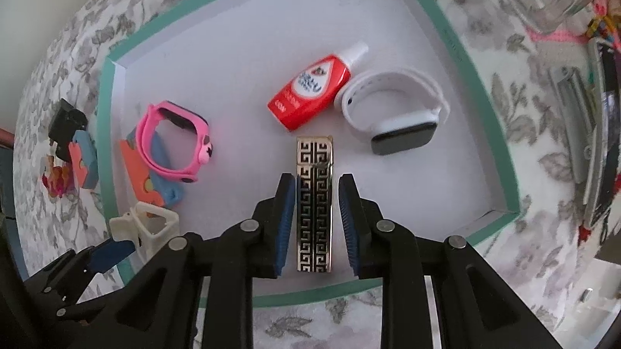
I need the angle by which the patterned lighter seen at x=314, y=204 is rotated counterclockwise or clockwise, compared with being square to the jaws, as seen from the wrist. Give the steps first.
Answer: Ends: upper x=315, y=136; lower x=313, y=272
Axis, lower to upper (right, down, forward): (0.01, -1.00, 0.00)
Fingers: (0.01, -0.47, 0.88)
Result: CW by 1°
